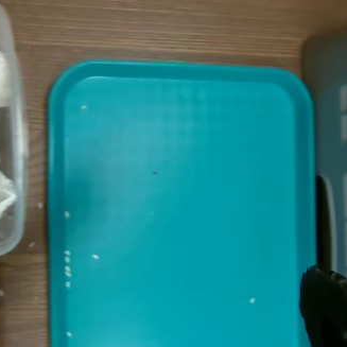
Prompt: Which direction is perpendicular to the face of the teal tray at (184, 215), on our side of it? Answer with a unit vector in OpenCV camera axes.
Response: (0.32, 0.01, -0.95)

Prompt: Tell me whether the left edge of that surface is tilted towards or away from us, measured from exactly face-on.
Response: Towards.

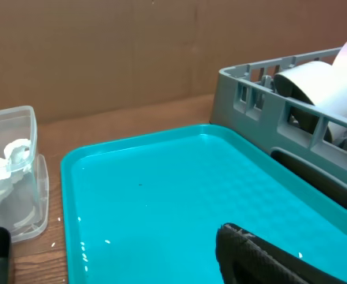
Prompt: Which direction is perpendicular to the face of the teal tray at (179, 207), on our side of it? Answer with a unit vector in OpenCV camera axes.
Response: (0.00, -0.87, -0.50)

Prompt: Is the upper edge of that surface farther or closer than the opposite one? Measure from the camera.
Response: Farther.

